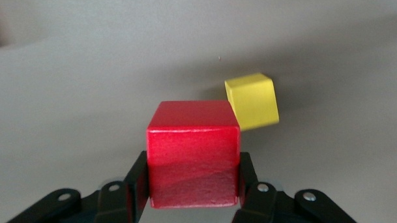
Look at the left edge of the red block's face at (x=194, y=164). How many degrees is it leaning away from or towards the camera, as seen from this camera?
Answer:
3° away
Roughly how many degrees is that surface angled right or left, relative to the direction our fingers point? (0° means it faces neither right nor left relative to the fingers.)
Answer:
1° right
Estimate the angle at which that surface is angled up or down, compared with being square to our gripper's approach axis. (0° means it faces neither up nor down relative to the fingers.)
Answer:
3° down
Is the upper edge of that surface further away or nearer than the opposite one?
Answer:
nearer
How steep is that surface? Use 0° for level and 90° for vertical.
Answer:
4°
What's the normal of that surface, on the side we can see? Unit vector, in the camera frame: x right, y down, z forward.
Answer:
[-0.04, 0.30, -0.95]
